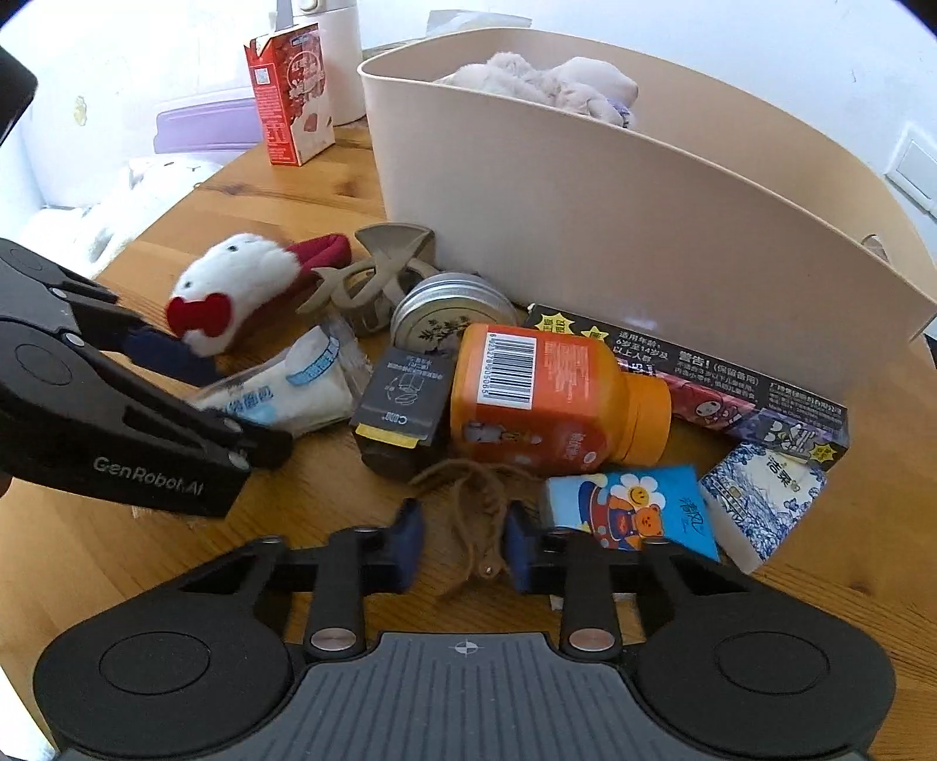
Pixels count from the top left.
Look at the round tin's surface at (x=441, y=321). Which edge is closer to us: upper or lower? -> Upper.
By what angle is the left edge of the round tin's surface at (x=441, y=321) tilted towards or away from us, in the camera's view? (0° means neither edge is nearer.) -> 6° towards.
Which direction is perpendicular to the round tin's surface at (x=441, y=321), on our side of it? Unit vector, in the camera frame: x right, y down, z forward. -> (0.14, 0.57, -0.81)
